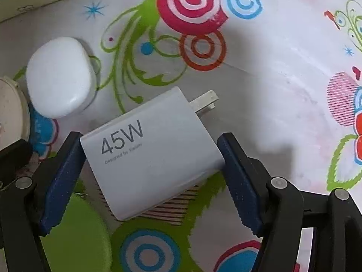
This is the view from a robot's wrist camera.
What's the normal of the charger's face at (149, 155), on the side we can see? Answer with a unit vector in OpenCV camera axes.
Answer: (0.02, -0.22, -0.98)
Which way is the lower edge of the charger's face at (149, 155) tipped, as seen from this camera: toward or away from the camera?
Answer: Toward
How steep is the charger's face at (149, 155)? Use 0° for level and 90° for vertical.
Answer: 9°
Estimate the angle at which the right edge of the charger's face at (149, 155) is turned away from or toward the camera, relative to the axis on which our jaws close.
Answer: 6° toward
